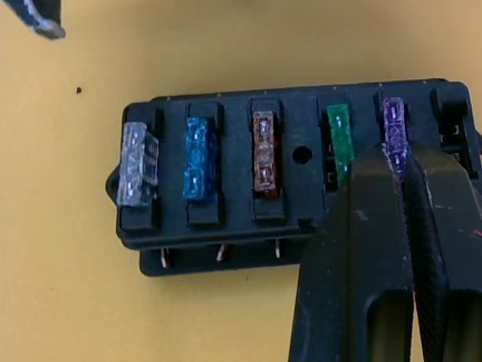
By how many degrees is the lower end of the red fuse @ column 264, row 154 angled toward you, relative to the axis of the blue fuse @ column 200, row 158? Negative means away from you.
4
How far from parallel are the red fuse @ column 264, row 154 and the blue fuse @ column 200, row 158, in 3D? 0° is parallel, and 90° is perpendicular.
4°.
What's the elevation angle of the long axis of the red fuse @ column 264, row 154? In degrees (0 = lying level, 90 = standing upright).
5°.
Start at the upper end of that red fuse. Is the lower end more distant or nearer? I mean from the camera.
Nearer.
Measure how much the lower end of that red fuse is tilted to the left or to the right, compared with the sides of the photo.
2° to the right.
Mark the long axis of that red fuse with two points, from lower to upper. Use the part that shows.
column 266, row 196 and column 263, row 111
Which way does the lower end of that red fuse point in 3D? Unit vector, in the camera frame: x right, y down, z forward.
x=0.03, y=0.97, z=-0.24
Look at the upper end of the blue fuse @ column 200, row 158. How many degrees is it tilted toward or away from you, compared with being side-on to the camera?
13° away from me.
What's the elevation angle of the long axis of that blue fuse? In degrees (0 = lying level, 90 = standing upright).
1°.
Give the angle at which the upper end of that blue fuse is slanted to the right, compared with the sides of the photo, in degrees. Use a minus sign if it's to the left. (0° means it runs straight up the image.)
0
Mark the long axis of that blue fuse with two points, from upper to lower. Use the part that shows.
column 200, row 118 and column 200, row 200
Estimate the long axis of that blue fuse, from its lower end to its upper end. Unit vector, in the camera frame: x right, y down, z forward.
x=-0.05, y=-0.98, z=0.17
